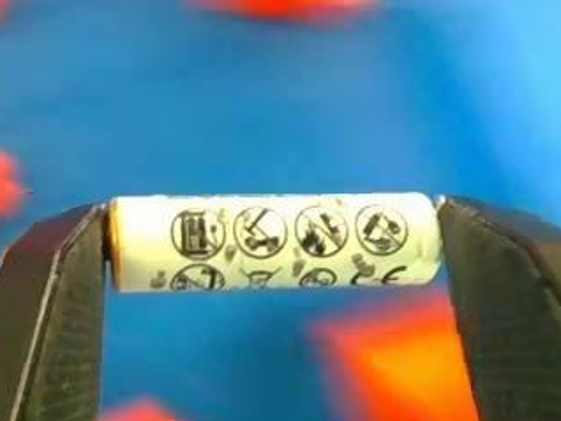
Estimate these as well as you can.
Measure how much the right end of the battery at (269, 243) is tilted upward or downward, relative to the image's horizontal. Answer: up by 2°
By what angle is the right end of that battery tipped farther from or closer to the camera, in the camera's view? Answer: farther by 13°
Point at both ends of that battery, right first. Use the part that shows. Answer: (439, 235) and (110, 249)
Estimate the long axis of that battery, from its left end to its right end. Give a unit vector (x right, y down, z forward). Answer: (0.97, -0.04, 0.23)
